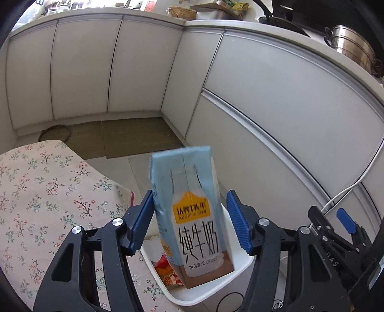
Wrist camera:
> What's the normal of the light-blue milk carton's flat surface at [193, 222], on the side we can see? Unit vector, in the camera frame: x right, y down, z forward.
(0.26, -0.29, -0.92)
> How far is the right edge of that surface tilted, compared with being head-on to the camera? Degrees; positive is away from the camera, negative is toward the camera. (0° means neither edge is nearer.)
16
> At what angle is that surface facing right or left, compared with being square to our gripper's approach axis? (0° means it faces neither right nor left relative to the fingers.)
17° right
